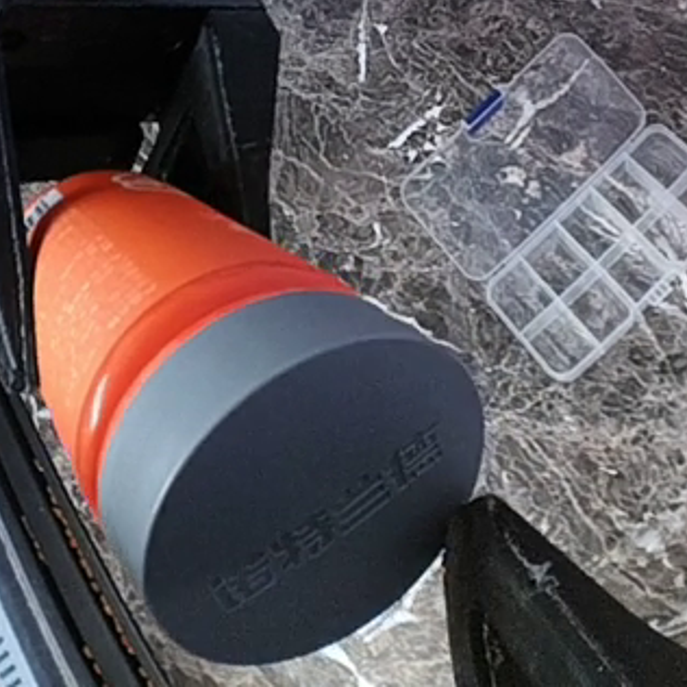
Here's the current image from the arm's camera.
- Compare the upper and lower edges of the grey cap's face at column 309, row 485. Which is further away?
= Lower.
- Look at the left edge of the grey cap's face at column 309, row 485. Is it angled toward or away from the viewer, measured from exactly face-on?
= Toward.
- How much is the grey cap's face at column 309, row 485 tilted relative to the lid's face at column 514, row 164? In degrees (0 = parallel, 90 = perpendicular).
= 67 deg.
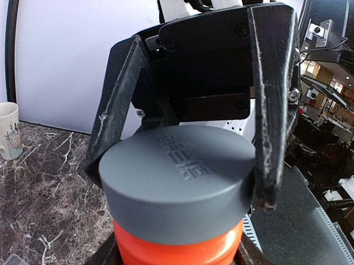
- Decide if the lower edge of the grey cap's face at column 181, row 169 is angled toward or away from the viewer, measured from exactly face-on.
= Toward.
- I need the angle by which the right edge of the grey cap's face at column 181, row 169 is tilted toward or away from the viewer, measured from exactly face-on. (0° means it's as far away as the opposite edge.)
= 5 deg toward.
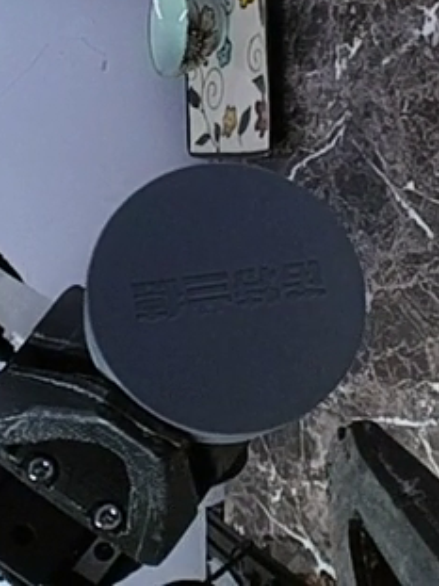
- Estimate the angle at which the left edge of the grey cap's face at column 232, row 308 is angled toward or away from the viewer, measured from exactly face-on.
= 9 deg toward.
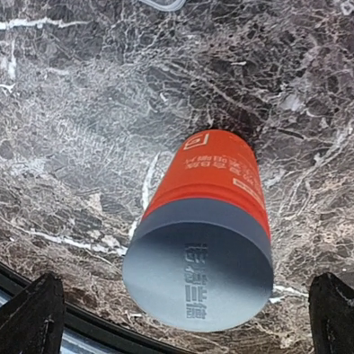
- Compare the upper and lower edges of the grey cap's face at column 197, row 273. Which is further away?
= Lower.
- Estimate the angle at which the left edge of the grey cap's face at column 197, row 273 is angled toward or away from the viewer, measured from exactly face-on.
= 7 deg away.
